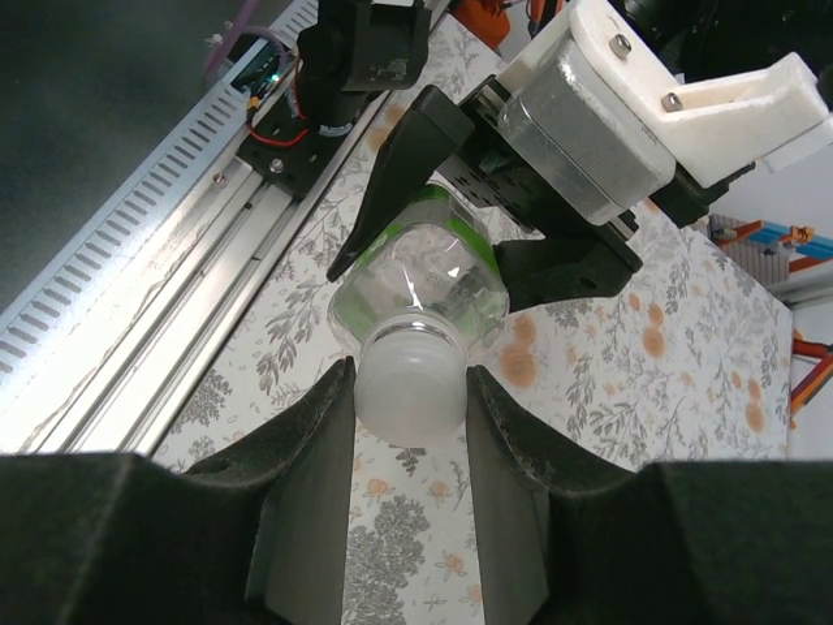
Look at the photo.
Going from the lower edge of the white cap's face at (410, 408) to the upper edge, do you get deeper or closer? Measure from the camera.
Closer.

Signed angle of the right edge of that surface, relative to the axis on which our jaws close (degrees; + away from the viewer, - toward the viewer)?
-1

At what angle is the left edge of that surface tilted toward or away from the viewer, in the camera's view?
2° away.

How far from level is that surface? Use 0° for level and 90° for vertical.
49°.

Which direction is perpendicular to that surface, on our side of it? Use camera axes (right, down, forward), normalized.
x=-0.03, y=0.40, z=-0.92

